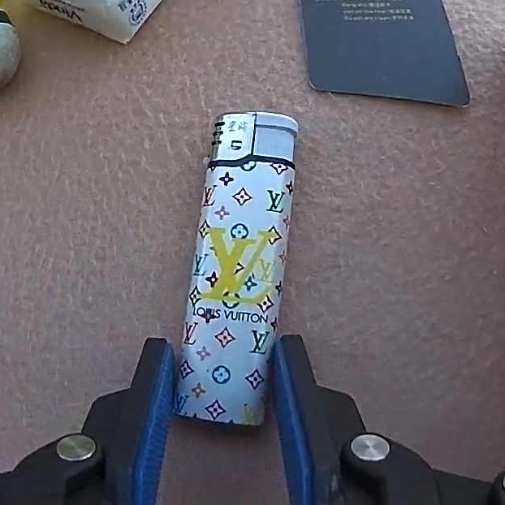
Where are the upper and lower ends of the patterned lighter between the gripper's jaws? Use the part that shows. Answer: (254,110) and (219,424)
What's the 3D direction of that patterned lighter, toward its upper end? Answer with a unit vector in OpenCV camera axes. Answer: (0.10, -0.97, 0.21)
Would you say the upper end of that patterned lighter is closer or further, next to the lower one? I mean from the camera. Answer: Further
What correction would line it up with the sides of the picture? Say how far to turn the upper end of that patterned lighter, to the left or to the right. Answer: Turn it left by 6 degrees
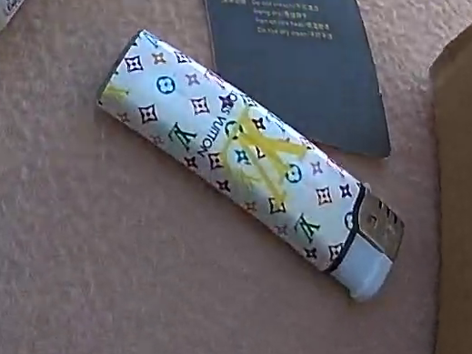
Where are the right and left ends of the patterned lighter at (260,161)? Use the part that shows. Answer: (390,273) and (117,63)
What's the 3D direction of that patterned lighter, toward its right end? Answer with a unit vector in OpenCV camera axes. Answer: (0.82, 0.57, 0.10)
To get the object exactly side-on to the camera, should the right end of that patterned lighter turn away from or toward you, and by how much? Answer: Turn it toward me by 8 degrees
